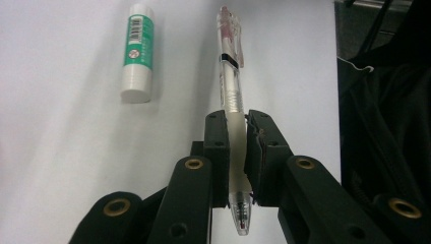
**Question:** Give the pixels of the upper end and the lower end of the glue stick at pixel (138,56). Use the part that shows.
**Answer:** (143,5) and (134,103)

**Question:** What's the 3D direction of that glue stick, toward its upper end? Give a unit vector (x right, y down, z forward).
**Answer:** [-0.05, -0.93, 0.35]

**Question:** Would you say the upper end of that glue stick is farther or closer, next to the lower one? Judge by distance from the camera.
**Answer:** Farther

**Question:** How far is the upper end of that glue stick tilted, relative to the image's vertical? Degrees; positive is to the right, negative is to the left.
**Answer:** 5

